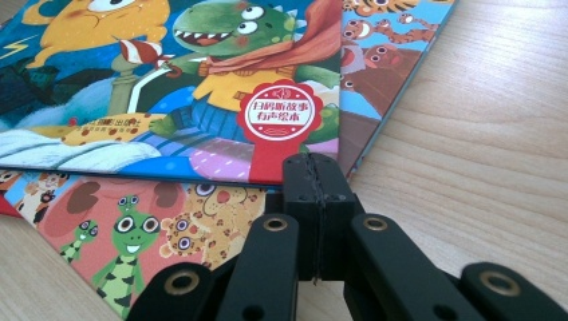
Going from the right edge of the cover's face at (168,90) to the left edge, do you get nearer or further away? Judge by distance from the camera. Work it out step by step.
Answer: Normal (right, down, forward): (-0.11, -0.49, -0.87)
Result: Further away
